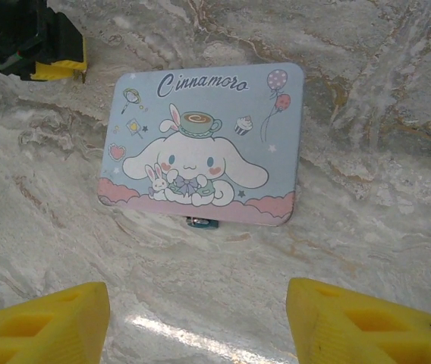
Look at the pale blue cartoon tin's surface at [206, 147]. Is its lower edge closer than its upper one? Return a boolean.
True

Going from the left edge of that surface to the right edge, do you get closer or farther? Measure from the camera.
Closer.

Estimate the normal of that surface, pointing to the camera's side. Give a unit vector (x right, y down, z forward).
x=-0.28, y=-0.15, z=-0.95

